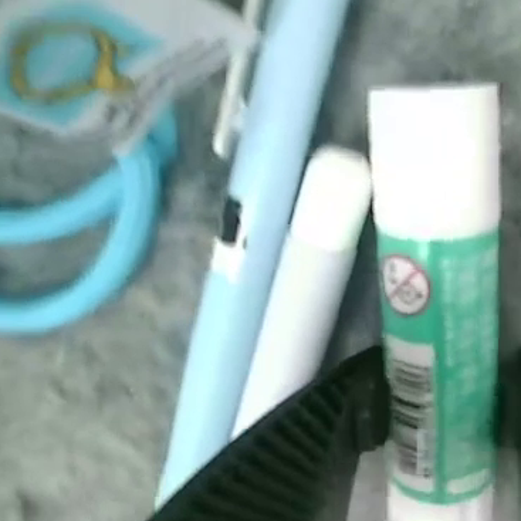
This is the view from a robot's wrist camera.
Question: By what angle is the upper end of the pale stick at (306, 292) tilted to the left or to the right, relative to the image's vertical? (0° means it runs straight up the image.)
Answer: 19° right

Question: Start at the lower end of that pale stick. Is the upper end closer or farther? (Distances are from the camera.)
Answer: Closer

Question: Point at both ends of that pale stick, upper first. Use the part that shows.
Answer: (354, 152) and (255, 438)

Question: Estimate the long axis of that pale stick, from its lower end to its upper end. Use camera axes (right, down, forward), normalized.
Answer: x=0.27, y=-0.89, z=-0.35

